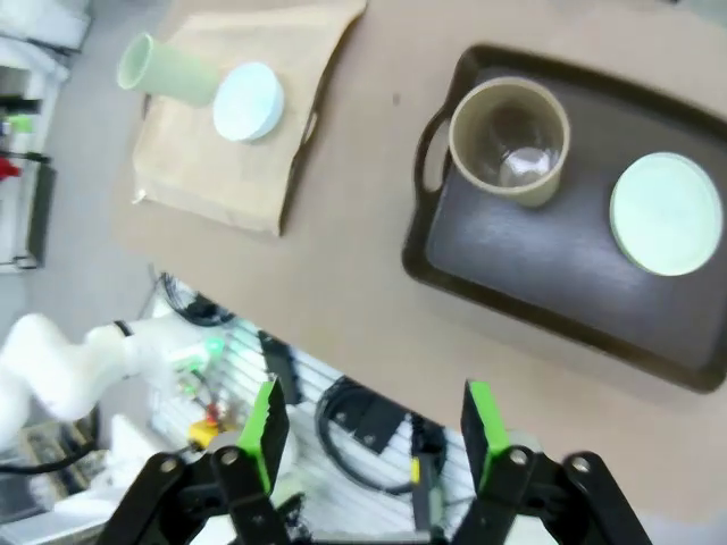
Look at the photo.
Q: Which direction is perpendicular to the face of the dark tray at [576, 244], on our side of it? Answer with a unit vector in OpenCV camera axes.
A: (-0.44, 0.03, -0.90)
